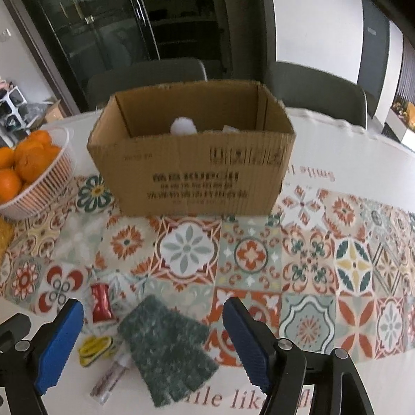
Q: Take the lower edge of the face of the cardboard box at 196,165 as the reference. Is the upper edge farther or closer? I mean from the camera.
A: closer
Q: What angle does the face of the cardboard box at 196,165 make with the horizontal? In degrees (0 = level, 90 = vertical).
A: 90 deg
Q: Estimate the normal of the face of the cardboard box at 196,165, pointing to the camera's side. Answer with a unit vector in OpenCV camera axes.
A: x=0.01, y=0.82, z=-0.58
